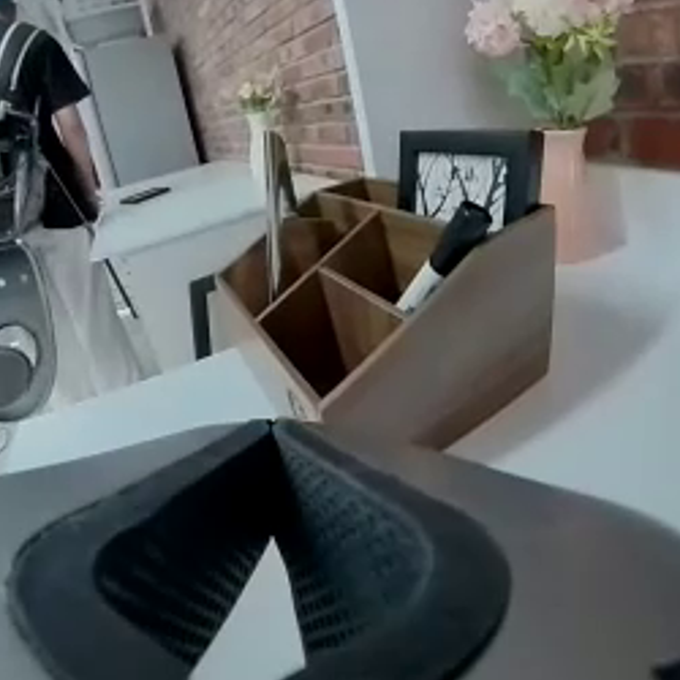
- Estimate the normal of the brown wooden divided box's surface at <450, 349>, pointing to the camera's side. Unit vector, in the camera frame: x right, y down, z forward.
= (0.49, 0.41, -0.77)
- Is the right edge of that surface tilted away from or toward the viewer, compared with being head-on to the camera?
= away
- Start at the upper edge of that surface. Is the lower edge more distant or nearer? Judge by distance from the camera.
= more distant
